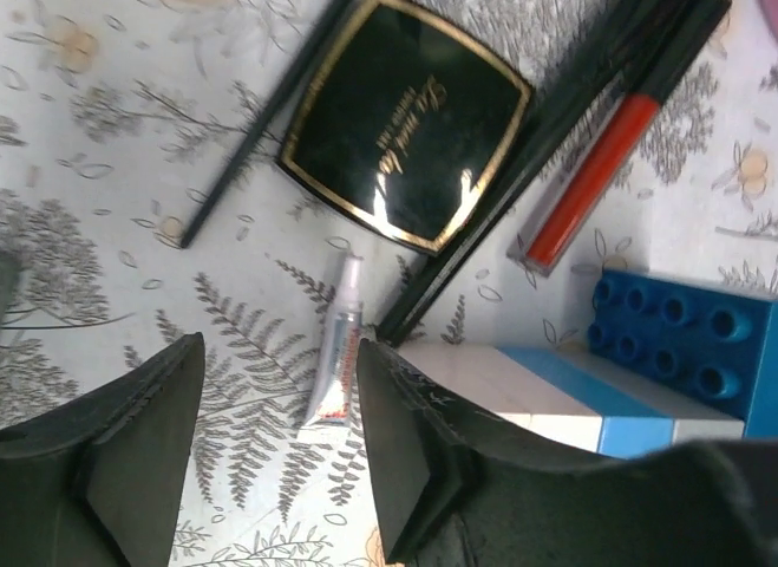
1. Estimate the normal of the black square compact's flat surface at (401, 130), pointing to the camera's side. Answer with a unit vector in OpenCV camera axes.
x=0.23, y=0.15, z=-0.96
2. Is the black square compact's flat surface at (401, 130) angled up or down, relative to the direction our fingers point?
up
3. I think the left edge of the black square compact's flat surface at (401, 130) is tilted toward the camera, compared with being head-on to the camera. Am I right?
yes
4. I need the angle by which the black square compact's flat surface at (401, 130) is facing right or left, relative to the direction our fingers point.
2 degrees right
